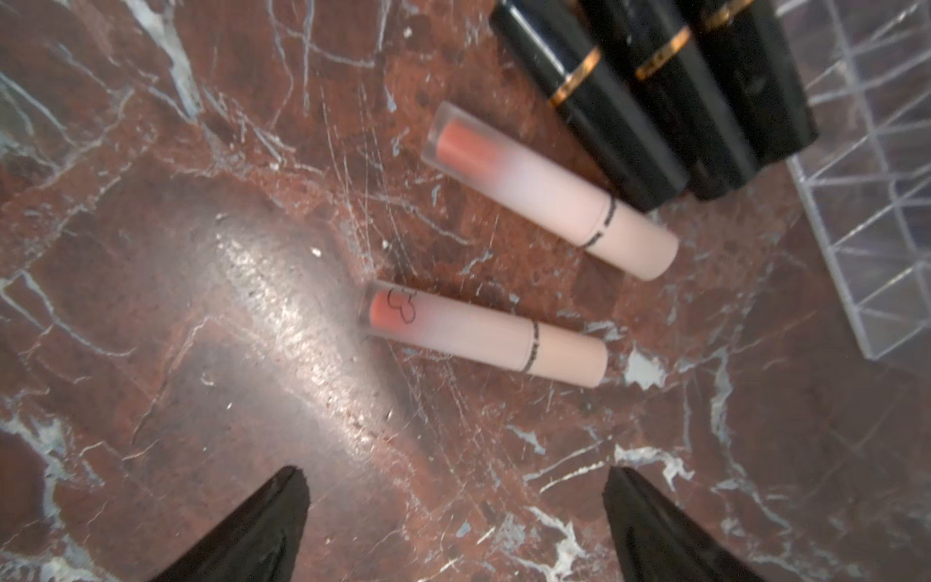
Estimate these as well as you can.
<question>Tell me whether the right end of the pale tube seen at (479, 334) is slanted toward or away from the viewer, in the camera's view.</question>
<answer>Away from the viewer</answer>
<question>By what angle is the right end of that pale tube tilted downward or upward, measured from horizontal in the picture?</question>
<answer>Downward by 16 degrees</answer>
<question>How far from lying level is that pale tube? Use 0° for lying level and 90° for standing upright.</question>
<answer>2 degrees</answer>
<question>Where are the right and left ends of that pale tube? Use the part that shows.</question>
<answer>(605, 370) and (362, 301)</answer>
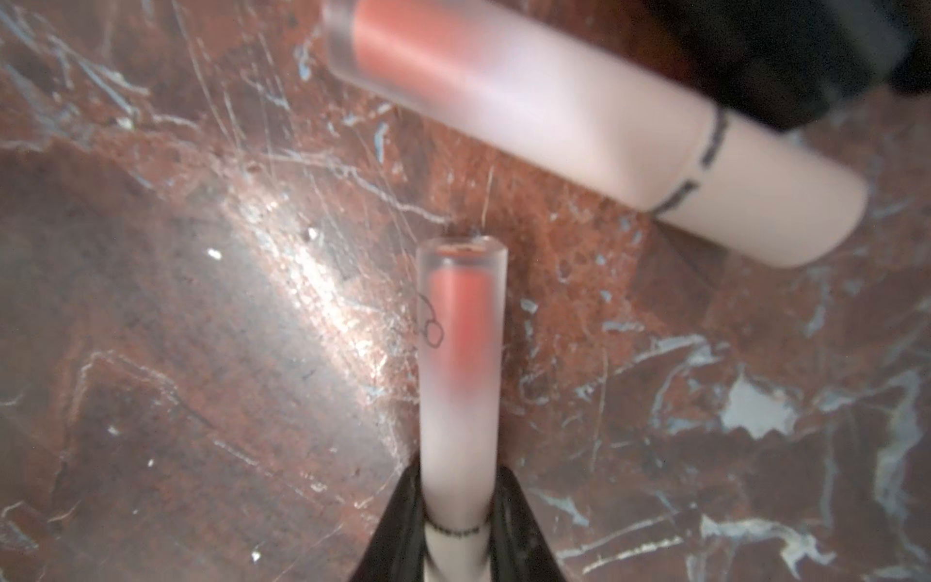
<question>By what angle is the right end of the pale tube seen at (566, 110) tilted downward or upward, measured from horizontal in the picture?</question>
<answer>Downward by 23 degrees</answer>
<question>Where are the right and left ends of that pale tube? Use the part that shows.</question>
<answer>(852, 230) and (324, 9)</answer>
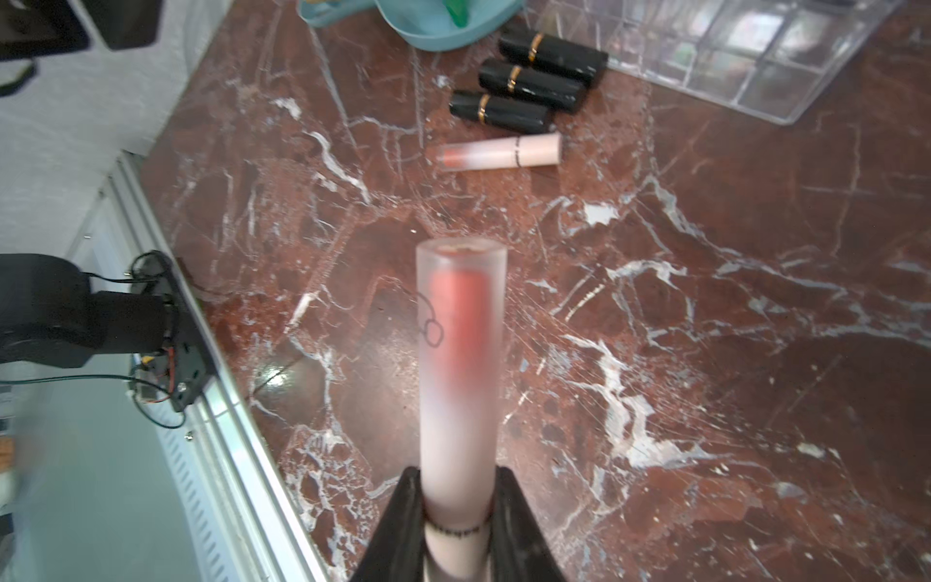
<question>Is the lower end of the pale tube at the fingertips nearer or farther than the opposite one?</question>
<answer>Farther</answer>
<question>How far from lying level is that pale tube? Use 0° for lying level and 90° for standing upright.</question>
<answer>20 degrees</answer>
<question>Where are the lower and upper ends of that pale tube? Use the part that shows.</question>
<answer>(458, 579) and (461, 238)</answer>
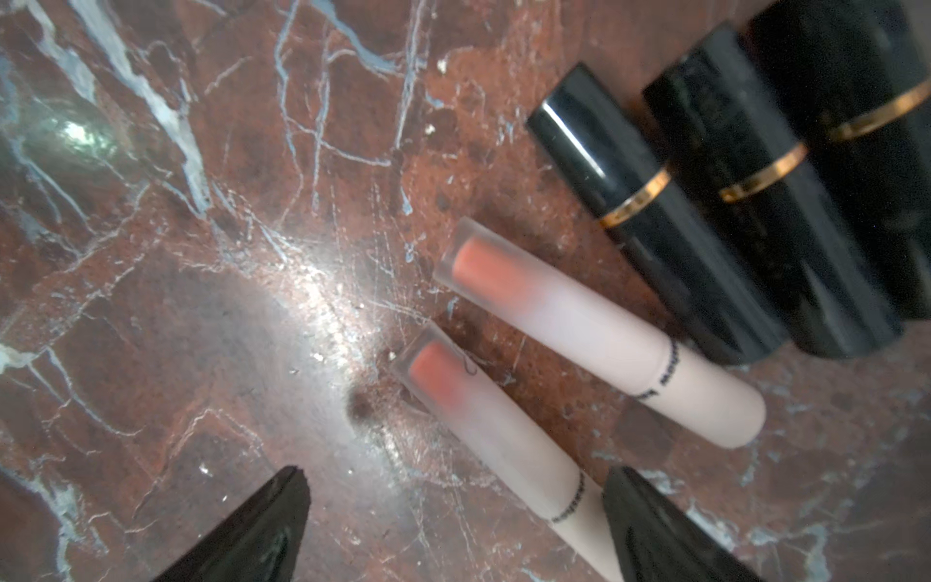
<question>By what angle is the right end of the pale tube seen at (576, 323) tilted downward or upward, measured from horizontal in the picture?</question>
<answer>Downward by 32 degrees</answer>
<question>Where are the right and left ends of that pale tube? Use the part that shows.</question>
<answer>(756, 435) and (448, 243)</answer>
